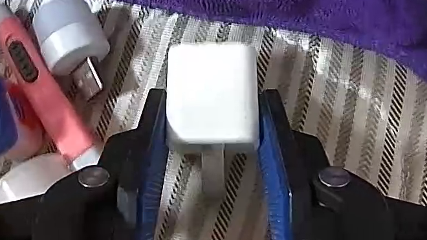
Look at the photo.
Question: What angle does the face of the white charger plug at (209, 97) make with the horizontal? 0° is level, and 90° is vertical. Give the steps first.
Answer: Normal (right, down, forward): x=-0.07, y=-0.18, z=-0.98
Up: x=-0.09, y=-0.21, z=-0.97
Result: 2°

